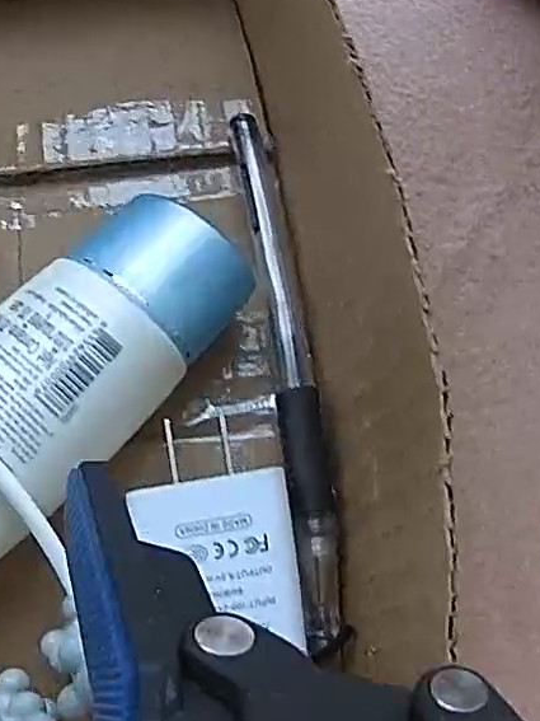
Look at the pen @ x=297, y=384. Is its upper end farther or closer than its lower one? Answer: farther
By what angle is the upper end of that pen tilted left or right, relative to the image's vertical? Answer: 9 degrees left
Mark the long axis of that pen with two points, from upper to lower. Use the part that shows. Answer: x=241, y=113 and x=326, y=658
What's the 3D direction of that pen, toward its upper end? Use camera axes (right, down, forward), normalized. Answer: [-0.15, -0.91, 0.38]
